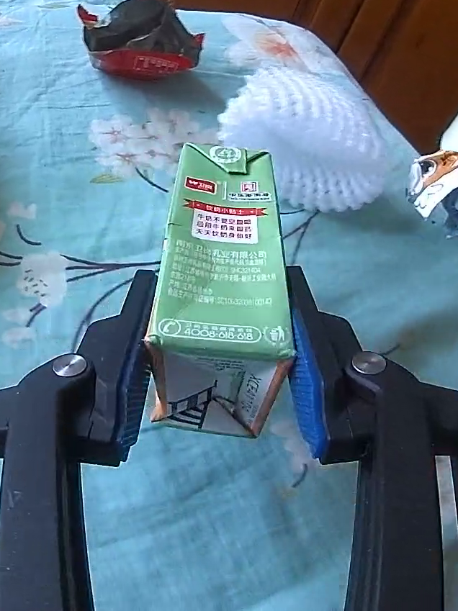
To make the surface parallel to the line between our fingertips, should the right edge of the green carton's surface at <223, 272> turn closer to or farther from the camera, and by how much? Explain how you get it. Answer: Normal (right, down, forward): [0.10, -0.55, -0.83]
Line between the fingertips: [1.00, 0.00, 0.04]
Result: Turn it 4° closer to the camera.
